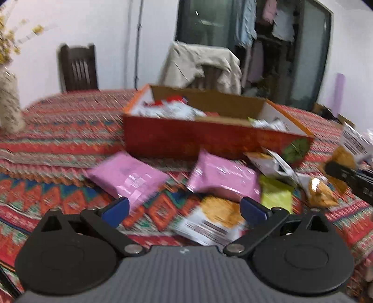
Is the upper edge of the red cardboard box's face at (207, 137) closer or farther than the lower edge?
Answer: Closer.
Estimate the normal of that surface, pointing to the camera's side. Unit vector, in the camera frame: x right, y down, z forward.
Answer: (0.03, 0.57, -0.82)
